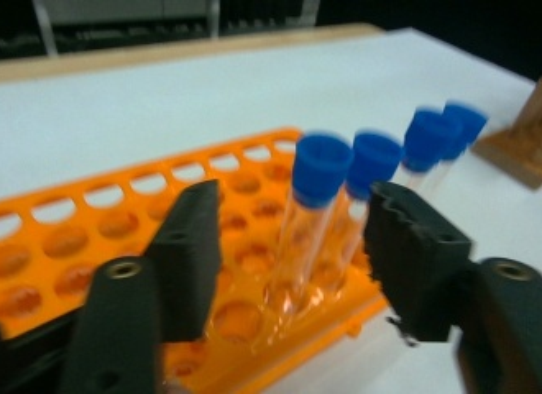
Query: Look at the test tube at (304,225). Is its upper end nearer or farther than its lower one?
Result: nearer
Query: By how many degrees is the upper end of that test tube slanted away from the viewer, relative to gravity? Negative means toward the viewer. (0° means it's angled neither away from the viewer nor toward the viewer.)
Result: -2
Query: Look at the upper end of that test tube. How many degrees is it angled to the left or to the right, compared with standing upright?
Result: to the left by 1°
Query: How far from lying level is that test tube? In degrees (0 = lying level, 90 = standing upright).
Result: 88°
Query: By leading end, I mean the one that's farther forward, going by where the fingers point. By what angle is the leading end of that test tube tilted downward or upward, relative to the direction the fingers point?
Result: downward by 64°
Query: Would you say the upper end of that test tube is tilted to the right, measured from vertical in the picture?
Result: yes
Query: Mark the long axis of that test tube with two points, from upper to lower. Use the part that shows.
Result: (330,134) and (278,318)
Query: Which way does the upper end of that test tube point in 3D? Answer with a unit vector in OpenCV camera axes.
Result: x=0.12, y=-0.72, z=-0.69
